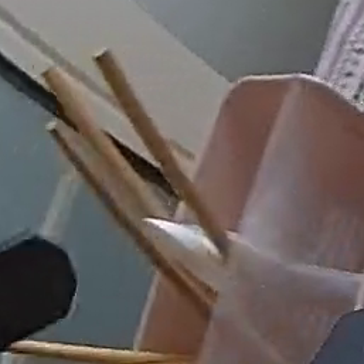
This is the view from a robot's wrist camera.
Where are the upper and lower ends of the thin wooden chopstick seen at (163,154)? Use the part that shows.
(100,51) and (232,253)

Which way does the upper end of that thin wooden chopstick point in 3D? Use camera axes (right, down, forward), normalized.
(-0.53, -0.75, -0.39)

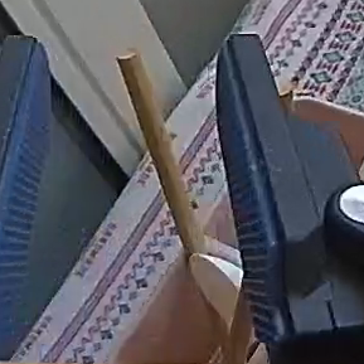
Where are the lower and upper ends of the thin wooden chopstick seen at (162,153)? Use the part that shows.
(198,253) and (127,53)

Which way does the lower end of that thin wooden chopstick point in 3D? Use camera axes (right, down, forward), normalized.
(0.27, 0.79, 0.56)

